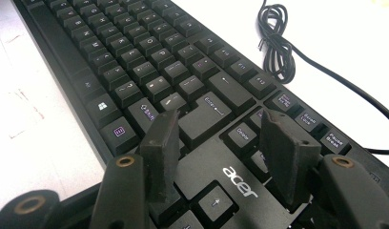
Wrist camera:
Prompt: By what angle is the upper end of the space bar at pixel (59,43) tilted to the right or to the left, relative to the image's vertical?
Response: Left by 33 degrees

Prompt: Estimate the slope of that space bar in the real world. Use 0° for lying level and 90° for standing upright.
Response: 0 degrees

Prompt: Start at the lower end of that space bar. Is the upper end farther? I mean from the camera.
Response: Yes

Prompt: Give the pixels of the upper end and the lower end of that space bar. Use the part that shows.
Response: (35,6) and (80,75)

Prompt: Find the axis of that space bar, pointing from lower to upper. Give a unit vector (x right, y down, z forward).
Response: x=-0.61, y=-0.66, z=0.44

